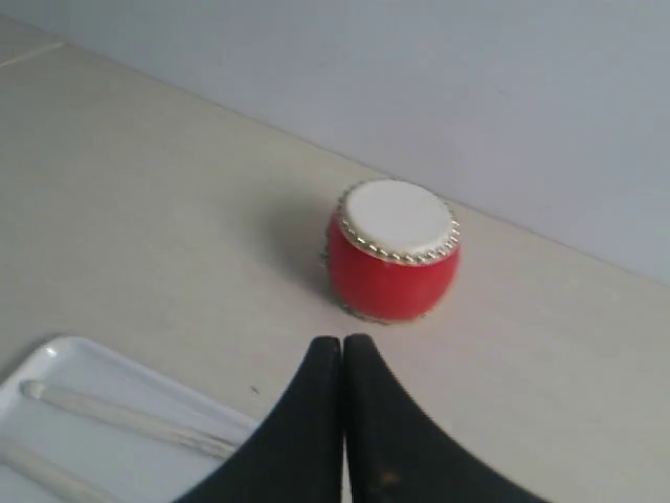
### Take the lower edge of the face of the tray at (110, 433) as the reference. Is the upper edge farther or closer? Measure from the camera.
Farther.

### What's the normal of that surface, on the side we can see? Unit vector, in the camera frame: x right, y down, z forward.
(0.11, -0.70, -0.71)

